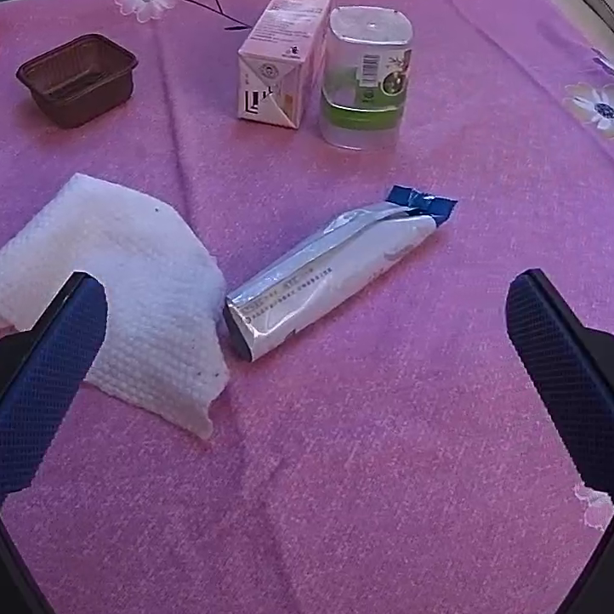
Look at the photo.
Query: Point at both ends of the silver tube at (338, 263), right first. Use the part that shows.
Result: (445, 188) and (229, 334)
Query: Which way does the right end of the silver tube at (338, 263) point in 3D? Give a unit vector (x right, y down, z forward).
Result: x=0.73, y=-0.51, z=0.46
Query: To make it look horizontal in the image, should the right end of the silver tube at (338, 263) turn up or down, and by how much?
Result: Turn it down by 34°
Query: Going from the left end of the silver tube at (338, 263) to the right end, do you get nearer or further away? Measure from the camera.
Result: Further away
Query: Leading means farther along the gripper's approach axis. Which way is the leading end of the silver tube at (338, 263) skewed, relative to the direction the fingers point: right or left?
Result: Right
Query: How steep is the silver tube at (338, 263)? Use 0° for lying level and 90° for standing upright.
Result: 4°
